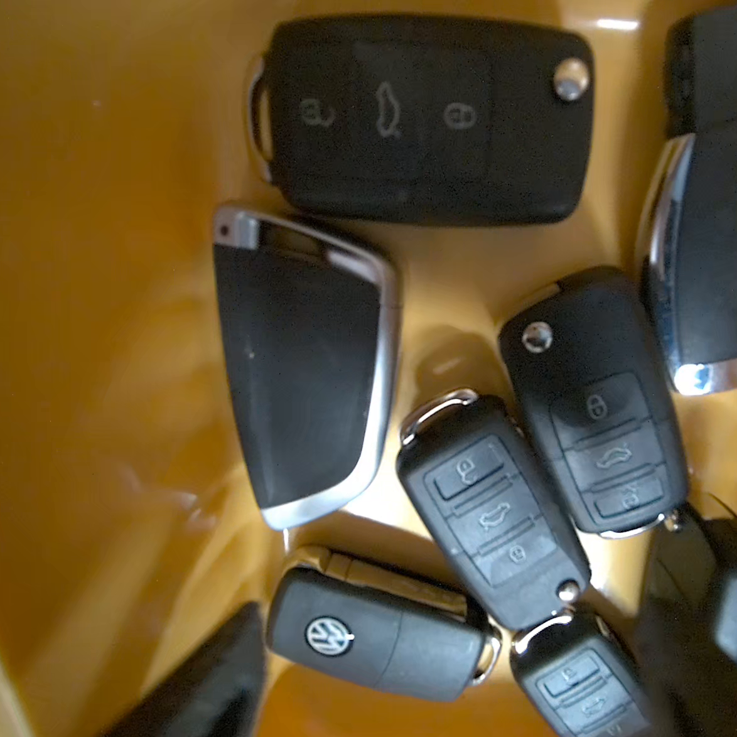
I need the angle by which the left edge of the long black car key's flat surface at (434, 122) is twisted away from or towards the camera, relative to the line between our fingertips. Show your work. Normal (right, down, forward): (-0.11, 0.25, -0.96)
Line between the fingertips: (0.98, -0.01, -0.18)
Result: towards by 4°
